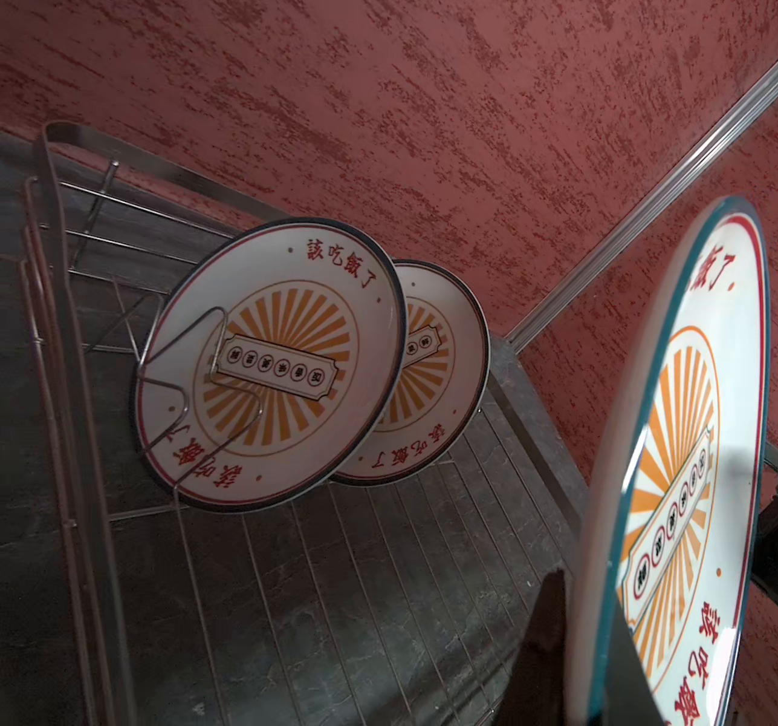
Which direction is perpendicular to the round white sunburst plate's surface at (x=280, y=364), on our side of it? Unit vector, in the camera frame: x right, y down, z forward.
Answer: (-0.47, -0.31, -0.83)
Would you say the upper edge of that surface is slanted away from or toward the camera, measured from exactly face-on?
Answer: Away
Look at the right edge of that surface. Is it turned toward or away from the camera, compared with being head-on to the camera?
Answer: Toward
